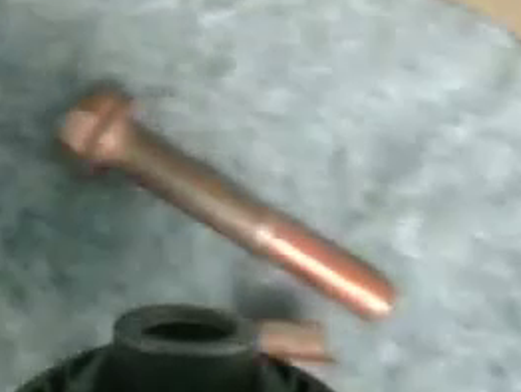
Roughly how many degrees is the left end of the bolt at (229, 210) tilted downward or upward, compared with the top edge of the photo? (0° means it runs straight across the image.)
Up by 31 degrees.
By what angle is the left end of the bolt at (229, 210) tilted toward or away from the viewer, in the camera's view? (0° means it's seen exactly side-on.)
Away by 1 degree.
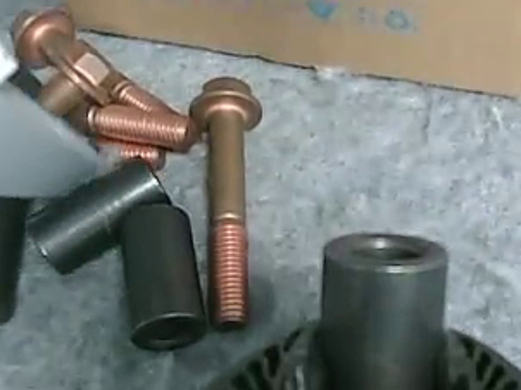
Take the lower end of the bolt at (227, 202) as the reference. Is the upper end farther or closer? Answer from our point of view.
Farther.
